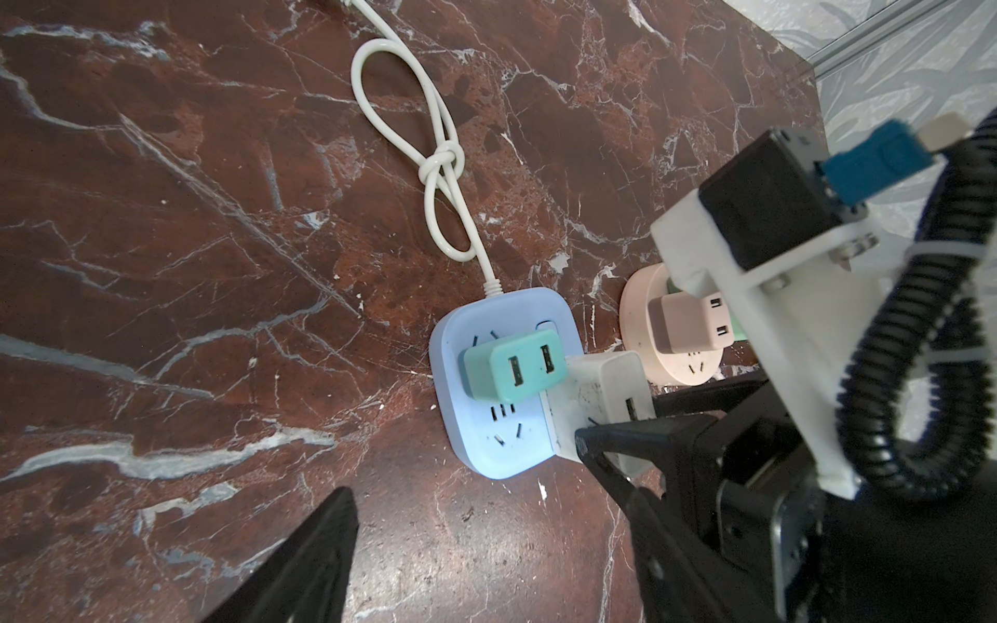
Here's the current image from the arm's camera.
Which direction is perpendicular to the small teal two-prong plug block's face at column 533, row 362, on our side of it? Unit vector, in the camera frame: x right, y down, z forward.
[0.41, -0.15, -0.90]
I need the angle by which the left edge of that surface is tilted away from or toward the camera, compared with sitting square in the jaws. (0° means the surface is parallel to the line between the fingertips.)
Toward by 23°.
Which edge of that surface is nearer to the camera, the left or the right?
Left.
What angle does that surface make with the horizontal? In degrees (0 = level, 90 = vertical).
3°.
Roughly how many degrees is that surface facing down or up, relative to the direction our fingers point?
Up by 36°.
